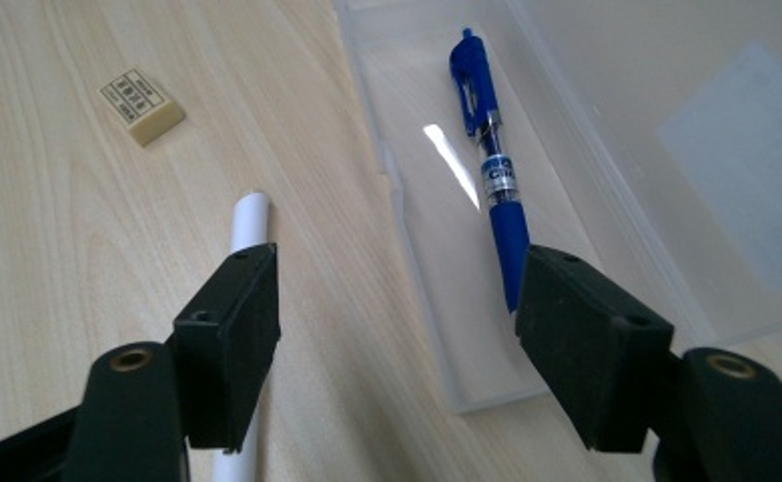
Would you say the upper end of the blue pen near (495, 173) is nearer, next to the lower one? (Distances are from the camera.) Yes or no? No.
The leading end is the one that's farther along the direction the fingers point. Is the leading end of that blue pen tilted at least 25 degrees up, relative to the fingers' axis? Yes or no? Yes.
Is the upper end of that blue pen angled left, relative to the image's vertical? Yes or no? Yes.
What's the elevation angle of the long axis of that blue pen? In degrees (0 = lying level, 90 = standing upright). 1 degree.
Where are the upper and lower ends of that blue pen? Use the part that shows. (462, 30) and (526, 310)
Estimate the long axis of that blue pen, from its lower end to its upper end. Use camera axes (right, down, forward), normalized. x=-0.08, y=-0.89, z=0.44
